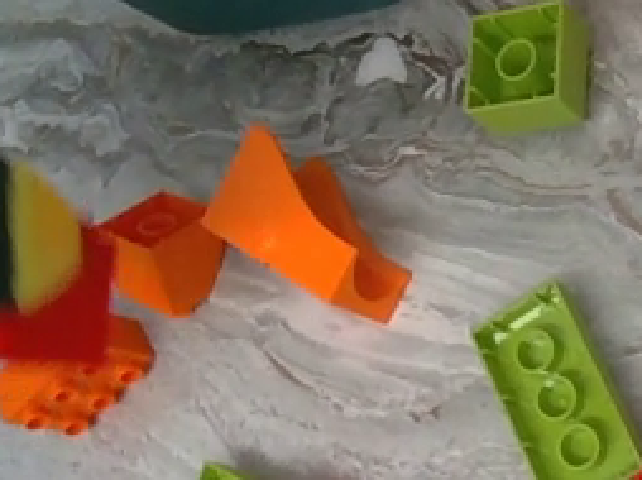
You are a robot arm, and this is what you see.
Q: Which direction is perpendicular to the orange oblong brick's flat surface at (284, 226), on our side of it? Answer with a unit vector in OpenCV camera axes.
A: x=-0.62, y=-0.27, z=-0.74
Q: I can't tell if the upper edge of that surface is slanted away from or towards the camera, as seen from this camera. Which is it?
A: away
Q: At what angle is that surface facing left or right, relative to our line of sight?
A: 42° left
